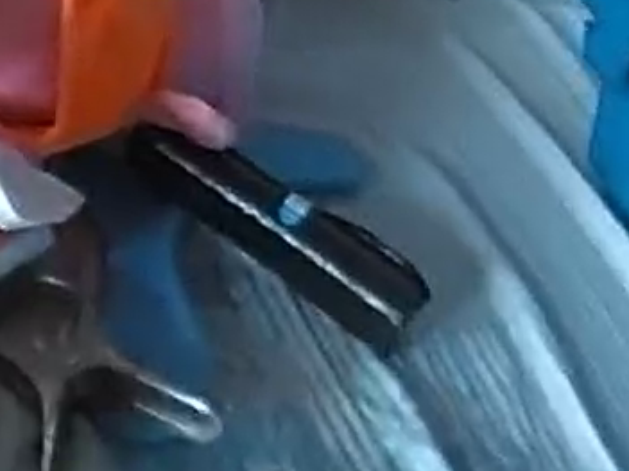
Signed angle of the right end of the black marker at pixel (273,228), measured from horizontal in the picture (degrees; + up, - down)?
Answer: -34
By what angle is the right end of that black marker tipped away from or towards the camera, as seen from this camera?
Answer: Towards the camera by 9°
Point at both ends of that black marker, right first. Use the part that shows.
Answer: (414,329) and (124,135)
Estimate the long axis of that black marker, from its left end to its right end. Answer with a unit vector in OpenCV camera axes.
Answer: x=0.86, y=0.50, z=-0.11
